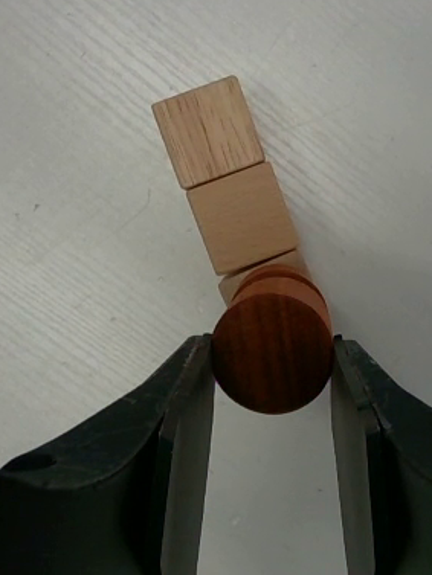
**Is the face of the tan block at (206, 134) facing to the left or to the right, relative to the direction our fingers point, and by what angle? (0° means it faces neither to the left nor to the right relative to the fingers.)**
3° right

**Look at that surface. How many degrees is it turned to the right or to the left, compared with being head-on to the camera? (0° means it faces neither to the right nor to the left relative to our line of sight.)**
5° left

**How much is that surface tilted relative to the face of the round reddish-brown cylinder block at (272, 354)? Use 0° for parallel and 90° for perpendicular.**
3°

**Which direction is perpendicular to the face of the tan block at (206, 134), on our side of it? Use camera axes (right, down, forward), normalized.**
[-0.08, 0.10, -0.99]

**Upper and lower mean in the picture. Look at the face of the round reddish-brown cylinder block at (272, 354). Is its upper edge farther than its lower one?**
no

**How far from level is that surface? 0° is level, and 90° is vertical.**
3°

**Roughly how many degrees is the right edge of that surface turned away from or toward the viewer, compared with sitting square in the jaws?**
1° toward

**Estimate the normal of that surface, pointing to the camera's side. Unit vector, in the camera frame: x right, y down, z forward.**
[-0.12, 0.13, -0.98]

